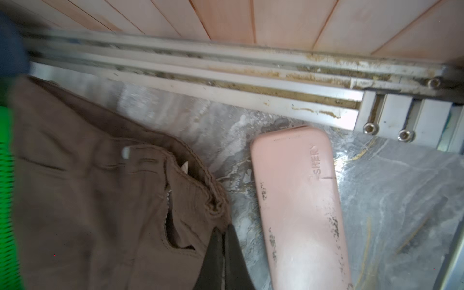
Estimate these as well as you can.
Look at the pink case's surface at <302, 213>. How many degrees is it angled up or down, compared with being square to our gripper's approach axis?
up by 24 degrees

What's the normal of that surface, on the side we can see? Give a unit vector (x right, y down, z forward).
x=-0.18, y=0.06, z=-0.98

